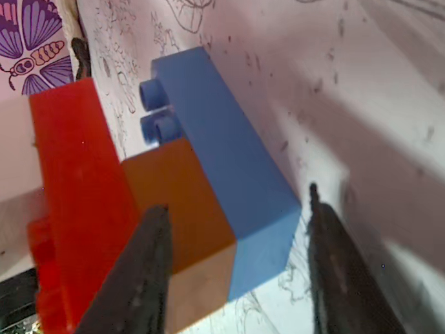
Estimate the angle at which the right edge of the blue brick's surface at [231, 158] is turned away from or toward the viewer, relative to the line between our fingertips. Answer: 6 deg away
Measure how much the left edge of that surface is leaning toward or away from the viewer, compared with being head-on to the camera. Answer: 7 deg toward
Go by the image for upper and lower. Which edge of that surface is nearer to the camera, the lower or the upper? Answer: lower
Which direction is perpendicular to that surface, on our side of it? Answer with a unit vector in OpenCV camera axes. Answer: x=0.09, y=-0.58, z=-0.81
